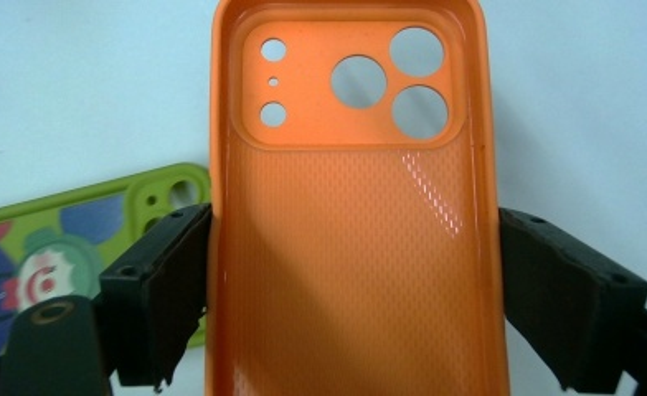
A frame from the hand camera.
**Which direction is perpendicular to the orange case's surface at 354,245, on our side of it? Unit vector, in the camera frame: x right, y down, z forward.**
x=0.01, y=-0.12, z=-0.99

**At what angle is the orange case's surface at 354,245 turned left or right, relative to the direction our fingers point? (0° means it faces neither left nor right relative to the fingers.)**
1° left

